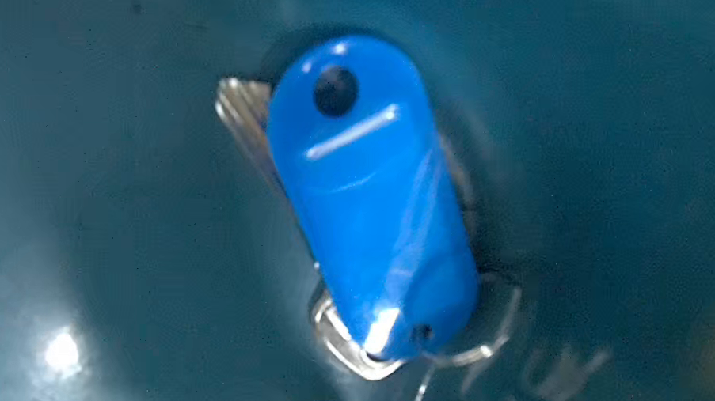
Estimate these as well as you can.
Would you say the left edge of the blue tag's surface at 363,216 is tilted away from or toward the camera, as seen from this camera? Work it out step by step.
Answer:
Normal (right, down, forward): [0.27, 0.41, -0.87]
Result: toward
